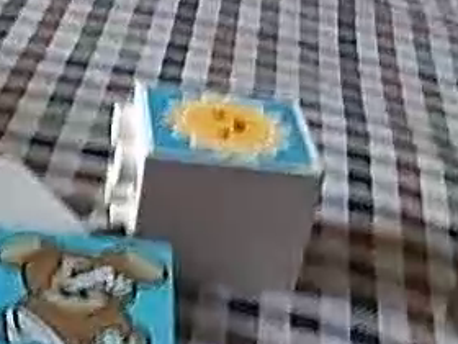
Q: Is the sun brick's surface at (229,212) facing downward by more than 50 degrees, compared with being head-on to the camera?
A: Nope.
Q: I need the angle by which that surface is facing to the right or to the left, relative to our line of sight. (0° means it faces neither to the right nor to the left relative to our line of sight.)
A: Right by 8 degrees.
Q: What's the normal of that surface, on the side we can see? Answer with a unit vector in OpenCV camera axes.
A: x=0.12, y=0.49, z=-0.86
